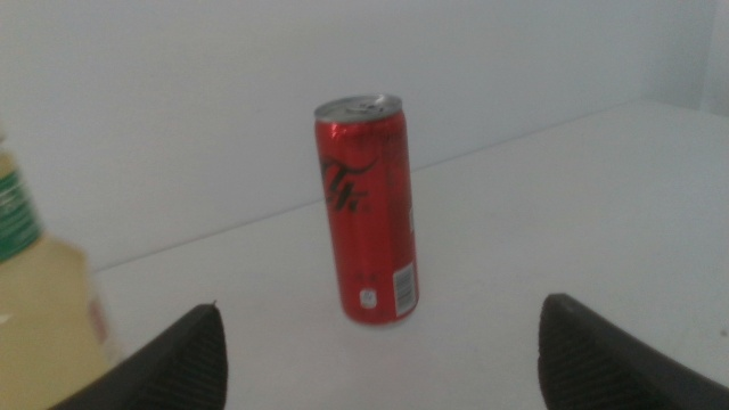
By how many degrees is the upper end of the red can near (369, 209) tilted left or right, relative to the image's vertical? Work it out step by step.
Ends: upper (358, 96); lower (380, 324)
Result: 5° left.
